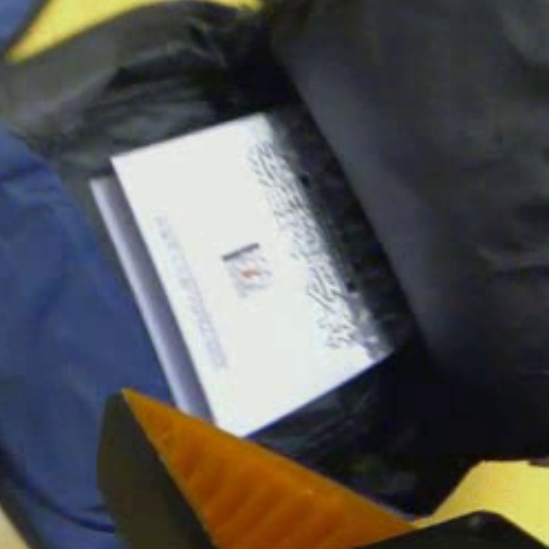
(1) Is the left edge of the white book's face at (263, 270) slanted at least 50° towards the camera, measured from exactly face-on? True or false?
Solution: false
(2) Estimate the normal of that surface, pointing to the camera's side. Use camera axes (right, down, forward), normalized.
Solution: x=0.57, y=-0.11, z=-0.81
